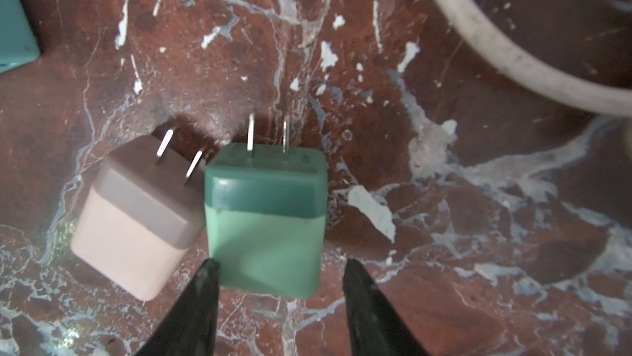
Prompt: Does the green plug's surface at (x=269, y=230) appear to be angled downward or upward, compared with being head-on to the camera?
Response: downward

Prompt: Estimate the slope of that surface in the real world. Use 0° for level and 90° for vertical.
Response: 2°

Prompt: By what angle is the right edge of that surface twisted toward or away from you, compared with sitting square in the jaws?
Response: toward me by 7°

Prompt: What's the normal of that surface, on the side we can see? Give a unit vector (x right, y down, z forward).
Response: (0.02, 0.43, -0.90)

